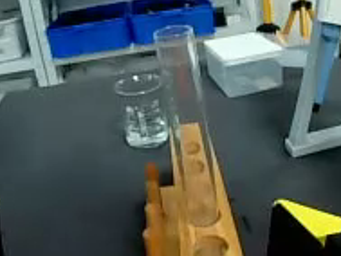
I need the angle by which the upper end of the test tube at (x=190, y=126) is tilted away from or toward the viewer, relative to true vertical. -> away from the viewer by 1 degree
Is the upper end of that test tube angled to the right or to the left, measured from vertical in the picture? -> to the left
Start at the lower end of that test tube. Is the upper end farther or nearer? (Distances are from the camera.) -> nearer
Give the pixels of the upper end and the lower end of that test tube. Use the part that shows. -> (x=170, y=26) and (x=207, y=226)
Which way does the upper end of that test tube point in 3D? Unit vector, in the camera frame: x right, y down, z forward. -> (-0.19, -0.88, -0.45)
